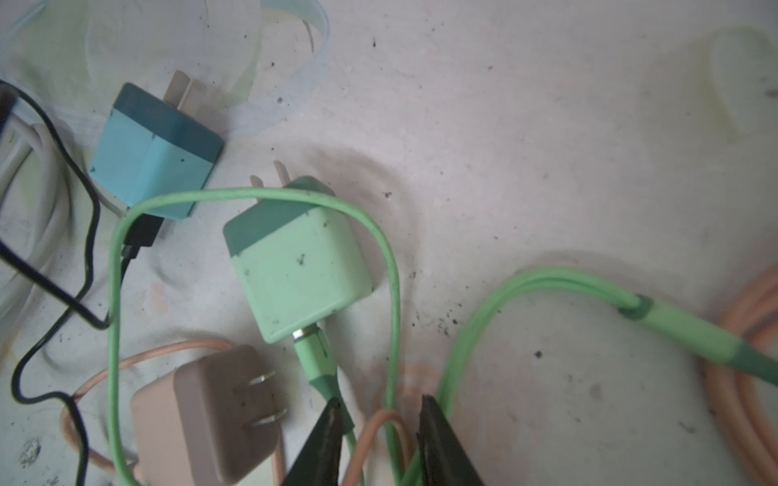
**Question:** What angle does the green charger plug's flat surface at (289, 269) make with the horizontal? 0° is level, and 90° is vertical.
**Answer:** 2°.

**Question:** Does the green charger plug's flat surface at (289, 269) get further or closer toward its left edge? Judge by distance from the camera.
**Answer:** Further.

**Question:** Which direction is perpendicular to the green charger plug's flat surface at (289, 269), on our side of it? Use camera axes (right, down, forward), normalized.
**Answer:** [-0.20, -0.12, -0.97]

